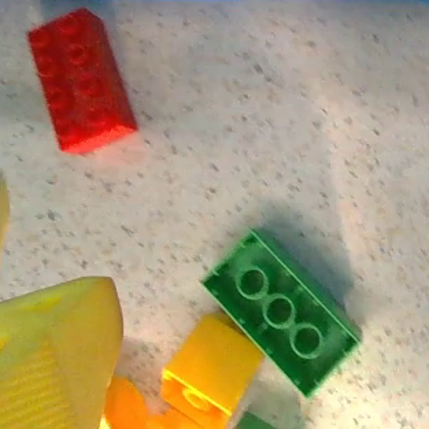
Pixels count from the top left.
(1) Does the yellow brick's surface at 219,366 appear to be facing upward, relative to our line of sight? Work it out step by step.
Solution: Normal (right, down, forward): x=0.09, y=-0.56, z=-0.82
Result: Yes.
